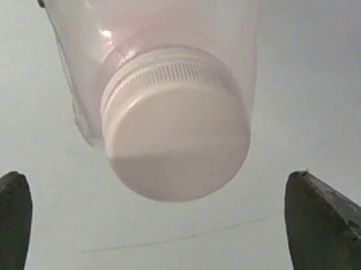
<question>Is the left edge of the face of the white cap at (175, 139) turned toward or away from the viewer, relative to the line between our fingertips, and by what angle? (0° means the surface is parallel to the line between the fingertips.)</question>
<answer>Toward the viewer by 6°</answer>
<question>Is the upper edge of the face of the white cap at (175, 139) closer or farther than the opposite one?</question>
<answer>Closer</answer>
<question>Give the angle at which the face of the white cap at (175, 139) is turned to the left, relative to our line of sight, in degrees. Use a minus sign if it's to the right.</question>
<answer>-8</answer>
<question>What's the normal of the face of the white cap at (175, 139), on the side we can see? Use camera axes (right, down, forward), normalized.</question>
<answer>(0.13, 0.45, -0.88)</answer>
